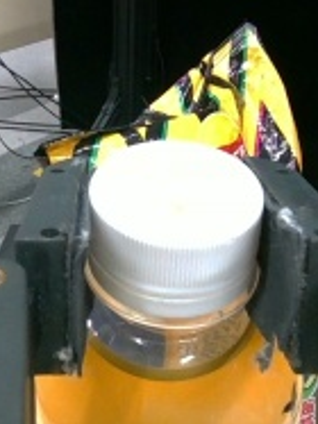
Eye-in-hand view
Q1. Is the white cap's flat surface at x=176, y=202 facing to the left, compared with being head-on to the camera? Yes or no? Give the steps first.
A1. Normal (right, down, forward): (0.07, -0.76, -0.65)
Result: No

